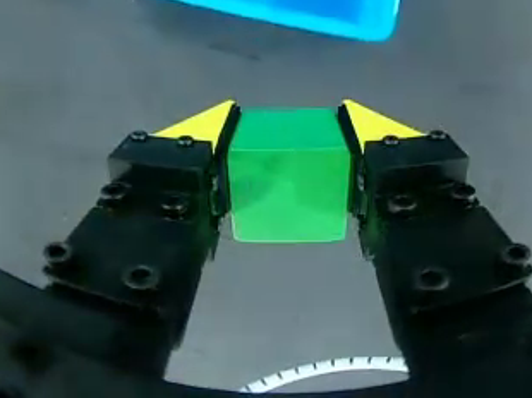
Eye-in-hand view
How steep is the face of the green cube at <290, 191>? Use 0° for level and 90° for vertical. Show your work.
Normal (right, down, forward): [-0.06, 0.56, -0.82]
Up: [-0.07, 0.37, -0.93]
Result: 13 degrees.

